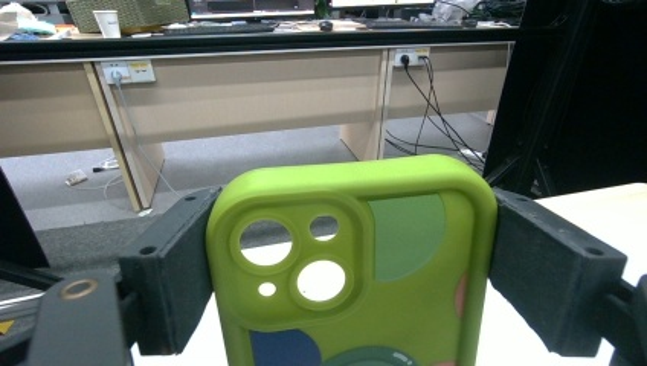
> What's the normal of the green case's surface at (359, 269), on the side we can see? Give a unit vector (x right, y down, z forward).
(0.09, 0.26, -0.96)
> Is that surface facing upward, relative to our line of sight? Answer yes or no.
no
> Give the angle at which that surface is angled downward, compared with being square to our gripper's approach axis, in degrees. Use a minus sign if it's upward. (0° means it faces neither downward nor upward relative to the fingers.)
-2
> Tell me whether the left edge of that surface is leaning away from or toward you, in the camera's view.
toward
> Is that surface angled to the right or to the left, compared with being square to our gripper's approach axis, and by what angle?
5° right
